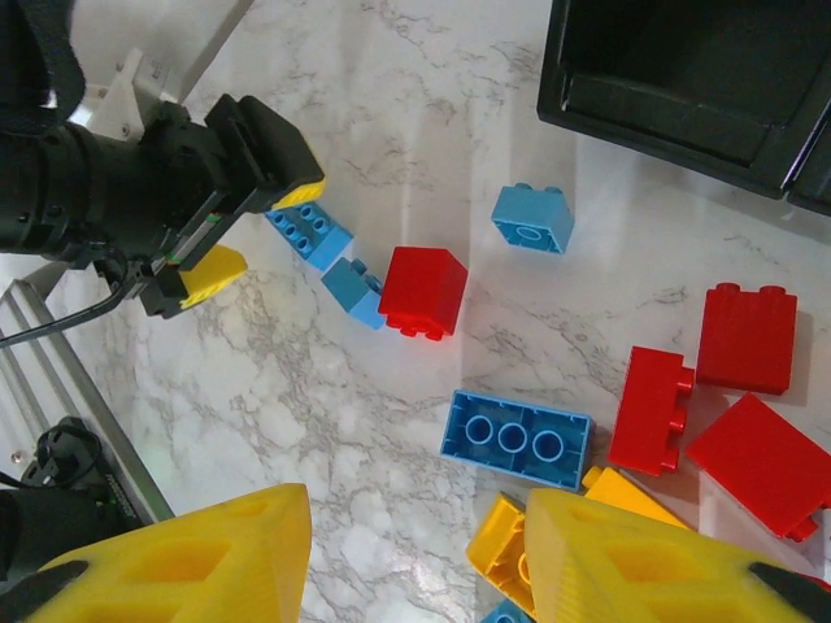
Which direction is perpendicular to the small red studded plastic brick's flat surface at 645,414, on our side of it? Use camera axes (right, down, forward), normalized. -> [-0.46, -0.31, -0.83]
